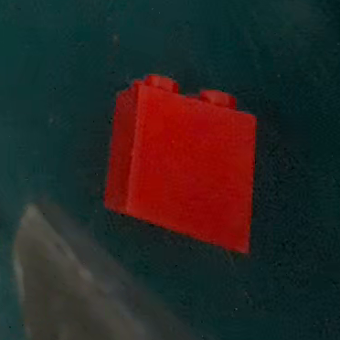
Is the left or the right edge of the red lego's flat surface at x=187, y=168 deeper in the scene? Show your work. Normal (right, down, forward): x=0.25, y=0.01, z=-0.97
Result: The right edge
